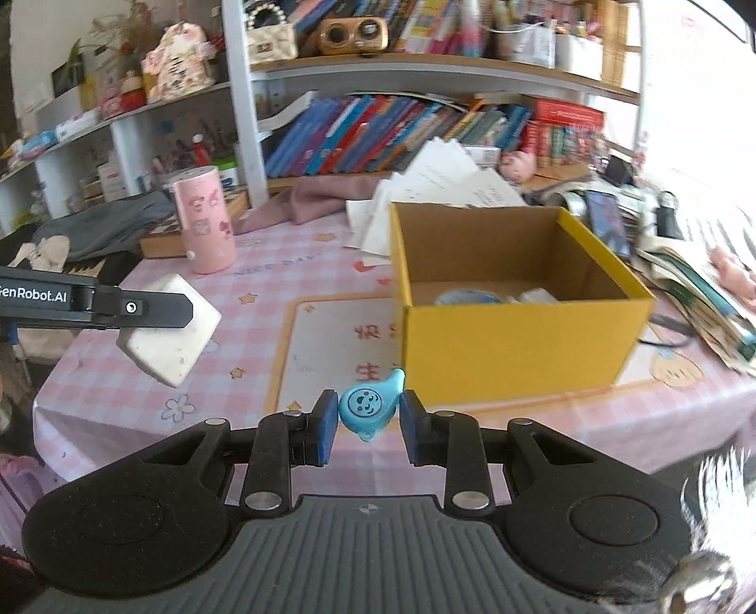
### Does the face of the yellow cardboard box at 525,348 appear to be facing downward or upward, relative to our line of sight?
Down

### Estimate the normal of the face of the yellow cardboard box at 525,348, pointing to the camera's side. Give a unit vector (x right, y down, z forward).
(0.00, 0.62, -0.78)

